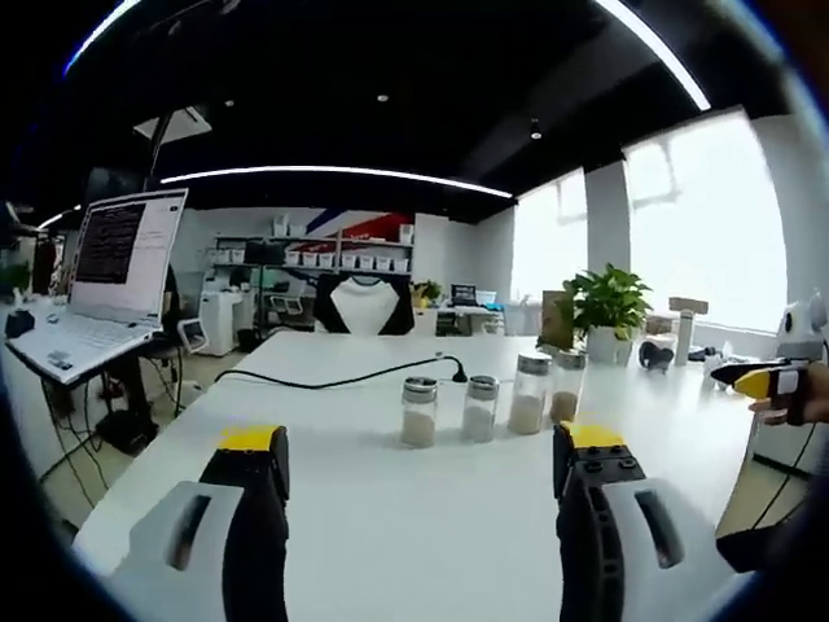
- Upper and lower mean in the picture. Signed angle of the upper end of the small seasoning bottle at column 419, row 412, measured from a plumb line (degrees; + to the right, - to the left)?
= -2
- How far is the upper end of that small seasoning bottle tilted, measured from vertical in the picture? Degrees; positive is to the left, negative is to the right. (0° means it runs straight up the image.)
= -3
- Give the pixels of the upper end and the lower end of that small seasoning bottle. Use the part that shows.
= column 421, row 377 and column 417, row 446
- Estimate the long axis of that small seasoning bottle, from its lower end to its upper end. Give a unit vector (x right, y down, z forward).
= x=0.04, y=-1.00, z=-0.07
